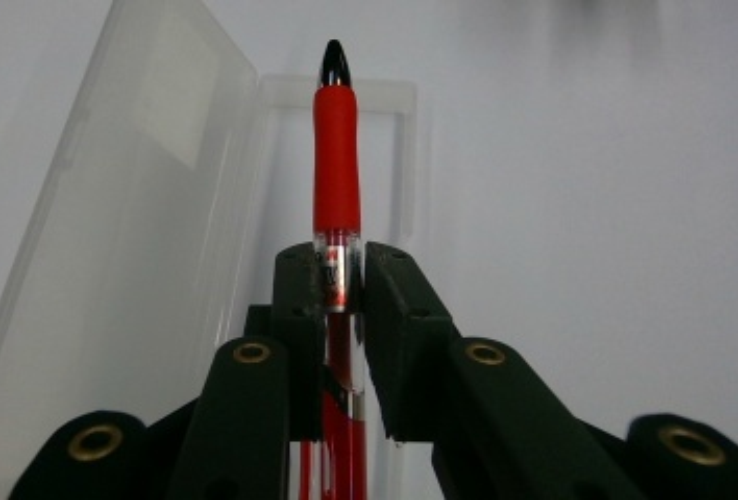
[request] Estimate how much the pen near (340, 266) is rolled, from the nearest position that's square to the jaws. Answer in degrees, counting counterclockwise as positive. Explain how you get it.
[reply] Ends: upper (331, 40); lower (348, 499)
Axis, lower to upper (right, down, forward): (-0.05, -0.98, 0.18)
Fingers: (-0.14, -0.30, 0.94)
Result: 1
